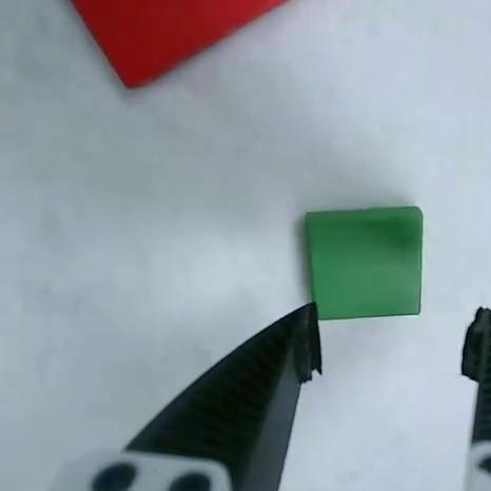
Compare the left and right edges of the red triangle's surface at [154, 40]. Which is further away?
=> left
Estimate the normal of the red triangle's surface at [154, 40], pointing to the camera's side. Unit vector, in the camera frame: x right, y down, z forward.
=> x=-0.14, y=0.37, z=-0.92
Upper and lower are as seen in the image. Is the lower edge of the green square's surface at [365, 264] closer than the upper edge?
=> no
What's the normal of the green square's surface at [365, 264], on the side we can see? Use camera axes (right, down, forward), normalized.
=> x=-0.17, y=0.35, z=-0.92
